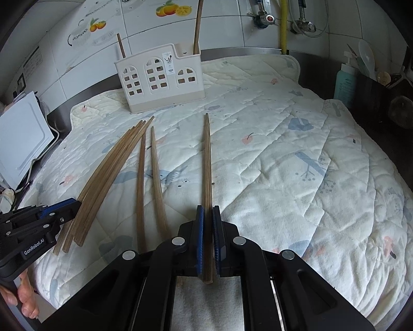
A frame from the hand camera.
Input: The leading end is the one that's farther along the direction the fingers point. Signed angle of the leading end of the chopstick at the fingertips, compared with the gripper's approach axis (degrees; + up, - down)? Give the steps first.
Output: Ends: upper (206,113); lower (208,283)
Axis, lower to upper (right, down, forward): (-0.01, -0.69, 0.72)
Fingers: (0.00, -0.22, 0.97)
Result: 31
